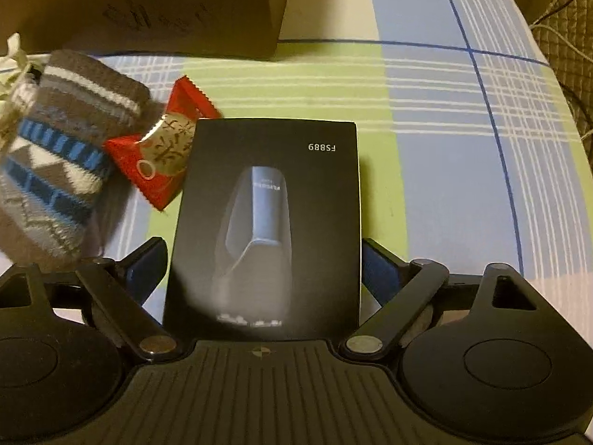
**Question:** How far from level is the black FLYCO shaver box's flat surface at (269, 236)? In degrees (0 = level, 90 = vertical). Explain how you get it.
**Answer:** Normal (right, down, forward): [0.02, -0.30, -0.95]
Up: [0.00, -0.26, -0.97]
Result: 3°.

